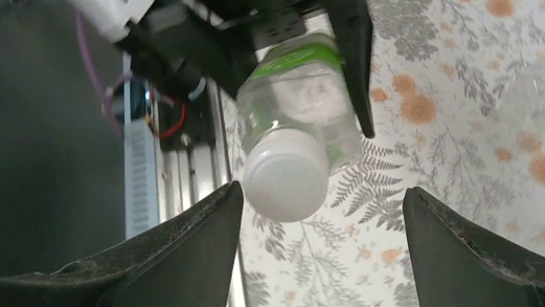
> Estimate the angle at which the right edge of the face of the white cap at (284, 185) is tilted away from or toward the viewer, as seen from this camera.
Toward the viewer by 3°
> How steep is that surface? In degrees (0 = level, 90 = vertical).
46°
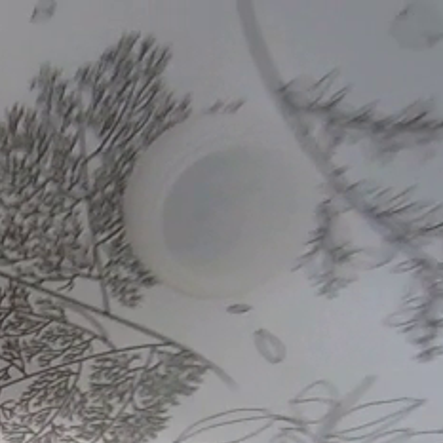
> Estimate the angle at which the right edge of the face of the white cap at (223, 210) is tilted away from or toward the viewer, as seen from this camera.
Away from the viewer by 18°
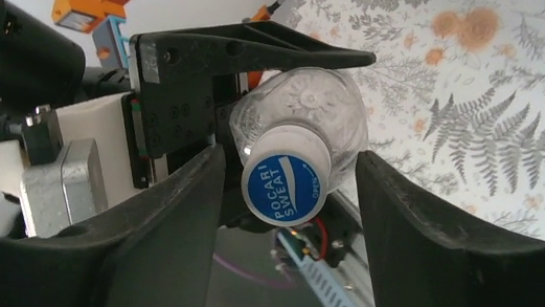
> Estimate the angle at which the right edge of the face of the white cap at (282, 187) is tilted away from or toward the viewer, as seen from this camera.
Toward the viewer by 8°
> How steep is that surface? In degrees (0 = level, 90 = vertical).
53°
